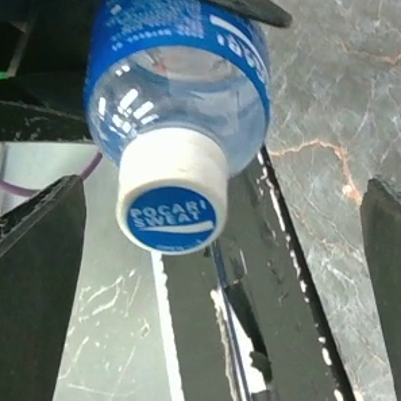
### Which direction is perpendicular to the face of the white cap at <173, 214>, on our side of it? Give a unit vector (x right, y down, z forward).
[-0.04, 0.64, -0.77]

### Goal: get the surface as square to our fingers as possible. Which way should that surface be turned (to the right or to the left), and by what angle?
0°

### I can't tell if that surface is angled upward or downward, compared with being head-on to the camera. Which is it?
downward

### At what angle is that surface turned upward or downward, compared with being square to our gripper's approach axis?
19° upward

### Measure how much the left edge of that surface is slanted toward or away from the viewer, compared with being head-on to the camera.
6° away from the viewer

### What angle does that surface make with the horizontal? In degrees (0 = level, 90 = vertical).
72°

